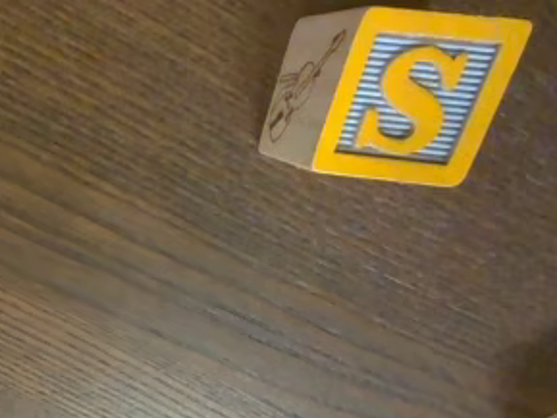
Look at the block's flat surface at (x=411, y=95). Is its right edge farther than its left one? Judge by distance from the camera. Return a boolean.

true

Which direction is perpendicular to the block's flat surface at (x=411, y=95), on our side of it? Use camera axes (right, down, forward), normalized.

x=0.35, y=0.24, z=-0.91

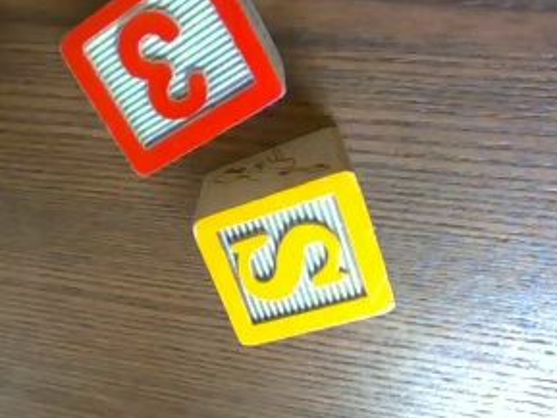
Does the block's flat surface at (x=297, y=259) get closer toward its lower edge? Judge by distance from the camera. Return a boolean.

false

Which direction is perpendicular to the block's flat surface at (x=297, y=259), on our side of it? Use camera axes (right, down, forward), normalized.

x=0.03, y=0.34, z=-0.94

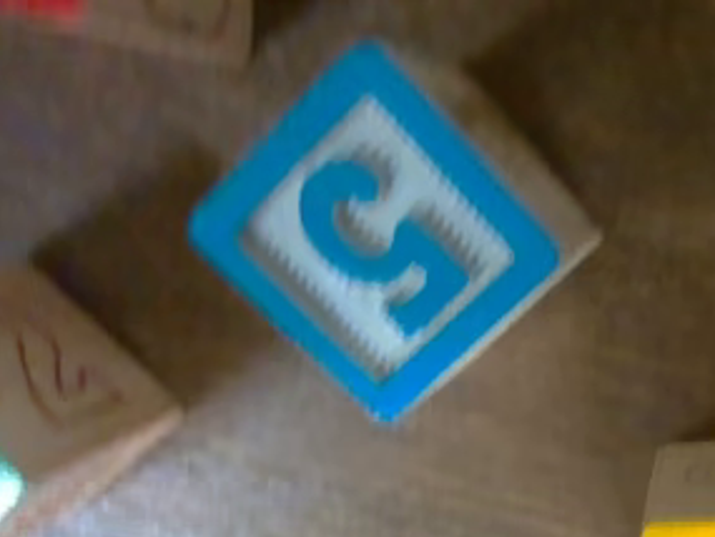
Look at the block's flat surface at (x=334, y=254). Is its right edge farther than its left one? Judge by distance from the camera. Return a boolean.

false

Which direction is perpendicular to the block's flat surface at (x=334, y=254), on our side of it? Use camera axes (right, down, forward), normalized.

x=-0.41, y=0.14, z=-0.90

